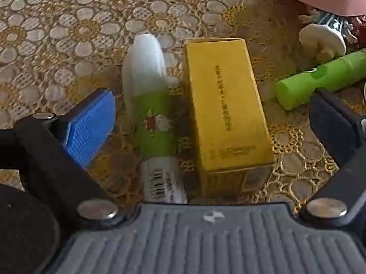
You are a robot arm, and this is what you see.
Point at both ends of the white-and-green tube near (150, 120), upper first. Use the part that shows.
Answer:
(137, 34) and (165, 206)
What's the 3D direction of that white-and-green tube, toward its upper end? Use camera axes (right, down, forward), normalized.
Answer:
x=-0.18, y=-0.86, z=0.48
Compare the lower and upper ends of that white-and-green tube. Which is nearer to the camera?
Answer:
lower
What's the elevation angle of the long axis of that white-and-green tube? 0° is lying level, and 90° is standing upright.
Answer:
2 degrees
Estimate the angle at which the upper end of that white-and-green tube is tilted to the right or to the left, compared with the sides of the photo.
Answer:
left by 9 degrees
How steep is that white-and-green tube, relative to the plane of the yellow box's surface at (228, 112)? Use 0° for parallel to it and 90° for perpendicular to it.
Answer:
1 degree
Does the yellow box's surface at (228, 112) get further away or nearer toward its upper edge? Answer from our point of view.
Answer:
further away
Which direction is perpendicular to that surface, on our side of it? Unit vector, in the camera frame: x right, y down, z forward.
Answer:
x=0.01, y=-0.47, z=-0.88
